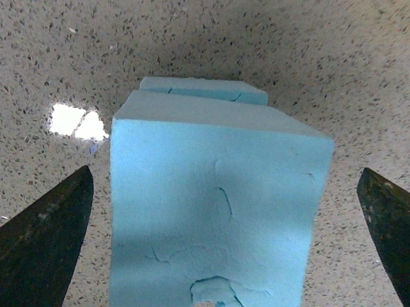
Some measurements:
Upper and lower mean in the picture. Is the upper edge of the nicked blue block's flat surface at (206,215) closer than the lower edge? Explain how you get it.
Normal (right, down, forward): [0.13, 0.28, -0.95]
Result: yes

